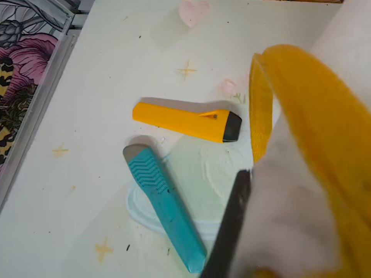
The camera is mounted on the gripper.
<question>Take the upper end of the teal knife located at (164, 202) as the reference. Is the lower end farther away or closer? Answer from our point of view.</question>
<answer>Closer</answer>
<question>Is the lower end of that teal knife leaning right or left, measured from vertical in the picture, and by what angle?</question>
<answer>Right by 28°</answer>
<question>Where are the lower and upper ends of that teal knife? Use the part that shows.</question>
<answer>(201, 271) and (132, 142)</answer>
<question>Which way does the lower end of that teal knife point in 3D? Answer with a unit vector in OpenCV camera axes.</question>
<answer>(0.55, 0.78, -0.28)</answer>
